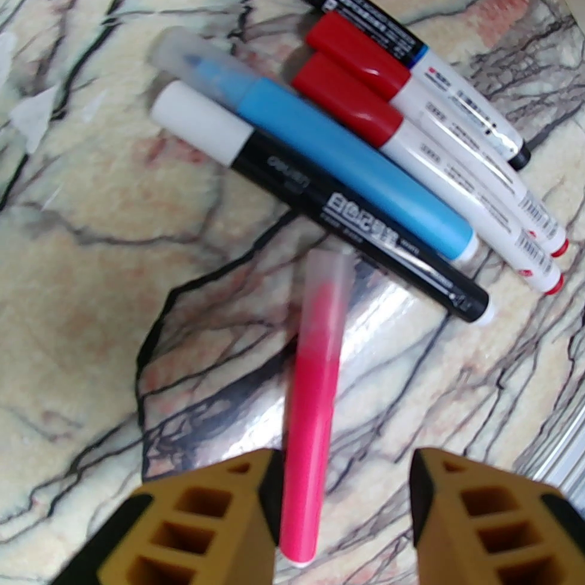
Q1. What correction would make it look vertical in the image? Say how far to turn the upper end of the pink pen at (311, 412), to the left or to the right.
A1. turn it to the left by 7 degrees

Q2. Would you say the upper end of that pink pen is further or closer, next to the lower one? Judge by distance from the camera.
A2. closer

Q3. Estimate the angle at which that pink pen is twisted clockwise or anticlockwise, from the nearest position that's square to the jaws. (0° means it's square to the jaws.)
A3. clockwise by 9 degrees

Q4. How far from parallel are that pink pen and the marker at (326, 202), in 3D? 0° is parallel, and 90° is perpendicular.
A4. 67 degrees

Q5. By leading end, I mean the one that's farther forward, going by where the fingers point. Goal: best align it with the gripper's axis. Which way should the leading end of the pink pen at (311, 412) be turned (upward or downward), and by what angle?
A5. turn it downward by 63 degrees

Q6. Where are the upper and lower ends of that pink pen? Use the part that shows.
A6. (332, 250) and (293, 566)

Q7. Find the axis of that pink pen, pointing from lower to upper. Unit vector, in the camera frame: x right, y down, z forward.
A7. [0.13, -0.99, -0.08]

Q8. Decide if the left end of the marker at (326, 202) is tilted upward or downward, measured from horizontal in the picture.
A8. upward

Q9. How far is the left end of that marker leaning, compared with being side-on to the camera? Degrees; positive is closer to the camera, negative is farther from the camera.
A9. 15

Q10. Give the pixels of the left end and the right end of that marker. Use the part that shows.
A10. (158, 96) and (493, 317)

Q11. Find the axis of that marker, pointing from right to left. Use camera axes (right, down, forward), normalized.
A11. [-0.84, -0.48, -0.25]

